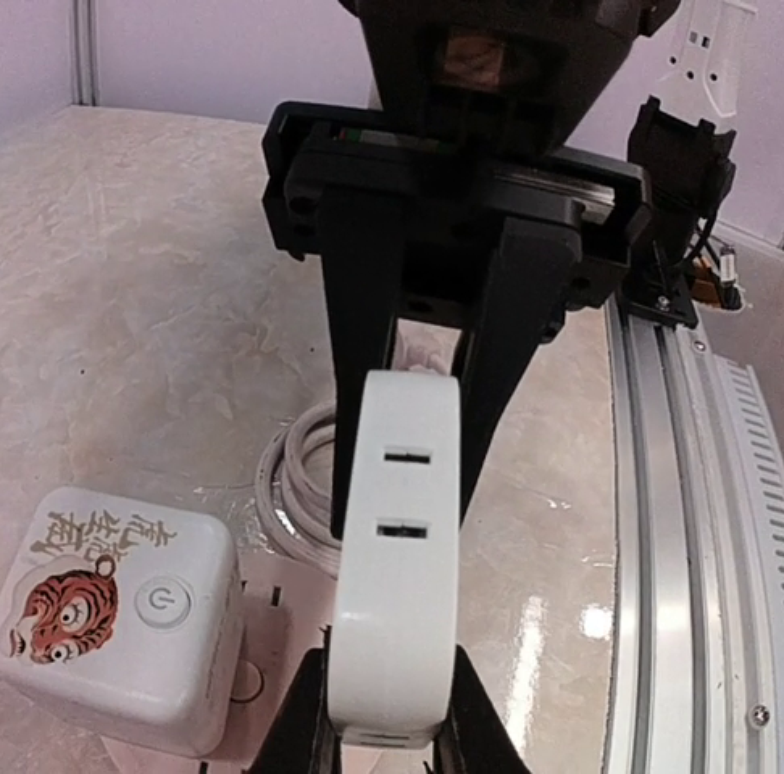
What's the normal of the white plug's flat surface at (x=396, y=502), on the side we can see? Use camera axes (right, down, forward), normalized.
x=0.05, y=-0.65, z=-0.76
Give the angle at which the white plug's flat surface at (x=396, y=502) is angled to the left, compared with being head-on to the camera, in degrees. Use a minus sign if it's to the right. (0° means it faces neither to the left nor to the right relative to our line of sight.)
-4
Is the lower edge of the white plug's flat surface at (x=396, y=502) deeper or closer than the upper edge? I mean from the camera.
closer
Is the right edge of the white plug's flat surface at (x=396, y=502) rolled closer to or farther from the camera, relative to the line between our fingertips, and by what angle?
farther by 3°
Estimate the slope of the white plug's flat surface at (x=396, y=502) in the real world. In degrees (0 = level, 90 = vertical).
8°
